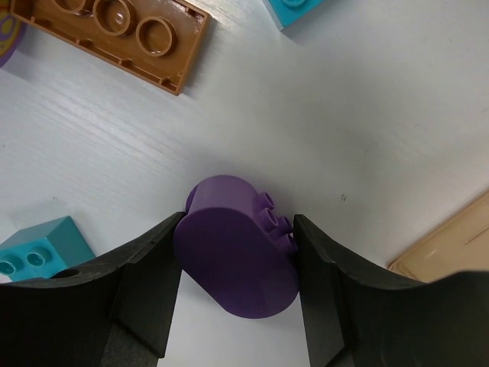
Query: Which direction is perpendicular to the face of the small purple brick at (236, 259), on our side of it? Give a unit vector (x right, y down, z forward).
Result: x=-0.06, y=0.44, z=-0.89
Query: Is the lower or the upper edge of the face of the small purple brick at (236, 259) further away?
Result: lower
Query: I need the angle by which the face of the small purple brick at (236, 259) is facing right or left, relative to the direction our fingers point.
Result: 2 degrees left
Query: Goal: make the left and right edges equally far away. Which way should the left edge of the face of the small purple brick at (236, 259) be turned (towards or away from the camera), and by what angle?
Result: turn it 6 degrees towards the camera
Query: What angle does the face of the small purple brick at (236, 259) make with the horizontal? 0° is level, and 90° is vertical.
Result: 3 degrees
